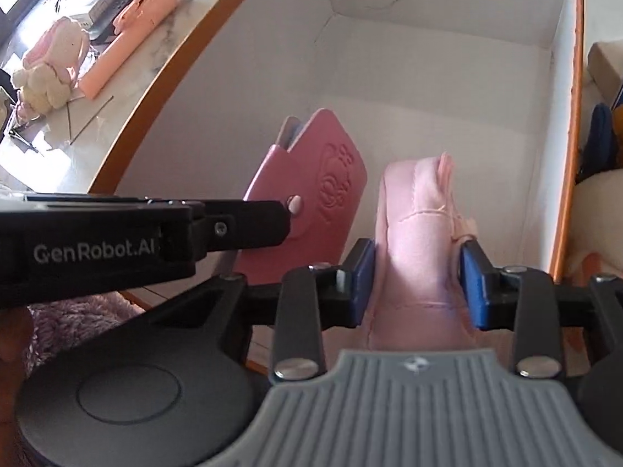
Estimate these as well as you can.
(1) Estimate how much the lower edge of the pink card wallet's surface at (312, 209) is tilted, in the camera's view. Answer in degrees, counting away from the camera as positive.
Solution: 5
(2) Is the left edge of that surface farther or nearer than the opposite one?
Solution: Nearer.
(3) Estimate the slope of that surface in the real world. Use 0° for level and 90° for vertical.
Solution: 72 deg.
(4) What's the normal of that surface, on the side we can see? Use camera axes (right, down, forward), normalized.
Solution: [0.77, 0.09, -0.63]
